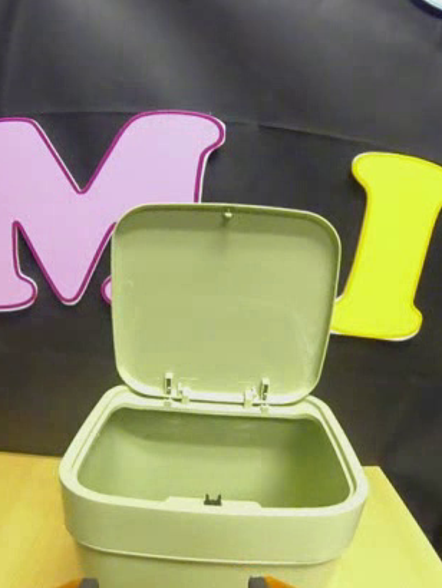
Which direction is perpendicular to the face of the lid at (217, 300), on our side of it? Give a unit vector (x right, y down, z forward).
x=-0.01, y=0.26, z=-0.97
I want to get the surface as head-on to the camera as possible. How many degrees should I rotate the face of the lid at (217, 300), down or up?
turn it up by 16°
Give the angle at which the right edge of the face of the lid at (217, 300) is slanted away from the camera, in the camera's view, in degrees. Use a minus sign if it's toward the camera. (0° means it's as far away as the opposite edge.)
-1
